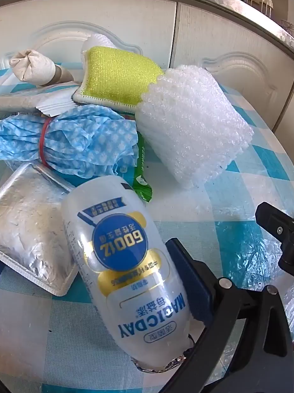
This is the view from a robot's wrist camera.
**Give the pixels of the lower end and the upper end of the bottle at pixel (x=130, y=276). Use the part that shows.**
(x=171, y=367) and (x=87, y=182)

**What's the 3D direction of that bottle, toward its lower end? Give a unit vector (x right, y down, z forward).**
(0.48, 0.86, -0.18)

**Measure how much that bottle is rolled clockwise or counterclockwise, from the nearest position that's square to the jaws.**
28° CCW

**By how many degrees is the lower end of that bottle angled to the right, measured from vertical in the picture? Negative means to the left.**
25

